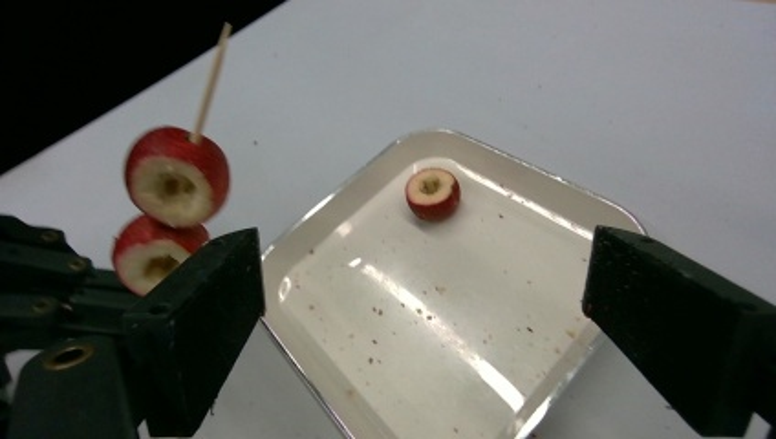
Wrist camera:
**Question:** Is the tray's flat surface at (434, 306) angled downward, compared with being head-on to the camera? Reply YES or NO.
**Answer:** NO

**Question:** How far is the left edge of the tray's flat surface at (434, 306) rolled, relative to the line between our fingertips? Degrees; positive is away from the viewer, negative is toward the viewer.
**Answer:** 15

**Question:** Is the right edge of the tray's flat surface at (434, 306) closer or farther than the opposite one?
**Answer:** closer

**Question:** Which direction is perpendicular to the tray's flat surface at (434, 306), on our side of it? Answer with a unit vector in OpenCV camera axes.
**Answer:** (-0.26, -0.60, -0.76)

